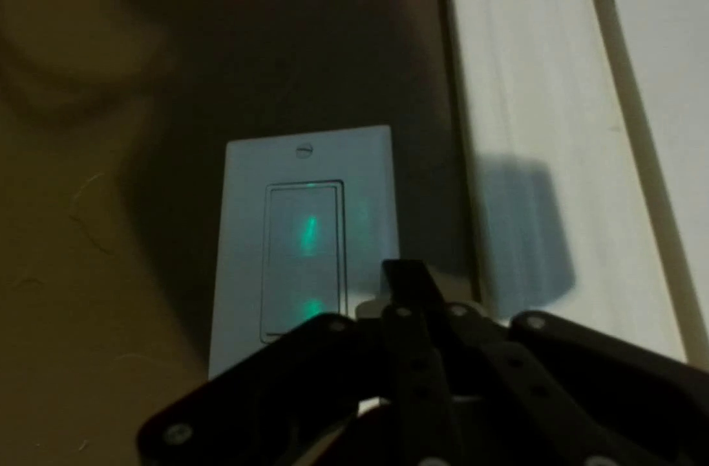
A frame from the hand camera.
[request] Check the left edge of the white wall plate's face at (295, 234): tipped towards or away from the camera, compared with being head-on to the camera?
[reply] away from the camera
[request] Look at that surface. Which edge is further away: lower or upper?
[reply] the upper edge
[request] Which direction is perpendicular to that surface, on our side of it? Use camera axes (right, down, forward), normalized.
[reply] x=-0.12, y=-0.35, z=-0.93
